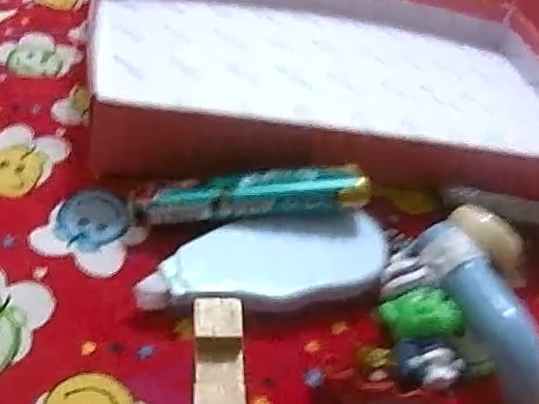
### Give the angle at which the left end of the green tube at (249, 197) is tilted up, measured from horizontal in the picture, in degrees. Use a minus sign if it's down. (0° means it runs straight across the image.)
-5

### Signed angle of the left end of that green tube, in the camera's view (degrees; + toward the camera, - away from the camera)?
8

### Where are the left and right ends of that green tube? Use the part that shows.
(127, 210) and (370, 187)

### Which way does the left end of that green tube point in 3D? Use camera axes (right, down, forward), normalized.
(-0.98, 0.09, -0.16)

